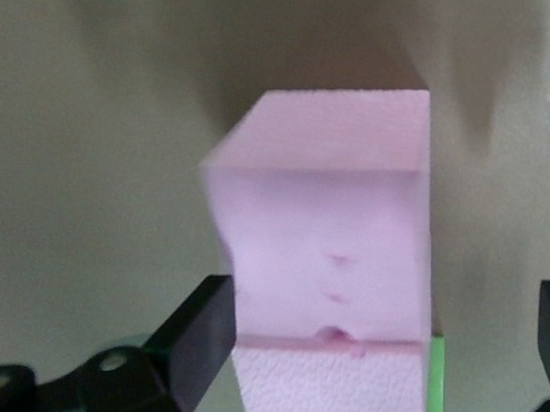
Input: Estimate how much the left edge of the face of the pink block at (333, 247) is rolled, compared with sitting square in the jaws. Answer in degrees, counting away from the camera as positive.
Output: 3
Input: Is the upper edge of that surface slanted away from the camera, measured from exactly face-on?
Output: No
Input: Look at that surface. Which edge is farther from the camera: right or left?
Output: Left
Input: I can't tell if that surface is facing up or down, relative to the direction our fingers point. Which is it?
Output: Down
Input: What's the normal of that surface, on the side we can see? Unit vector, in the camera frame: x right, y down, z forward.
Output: x=-0.28, y=0.56, z=-0.78
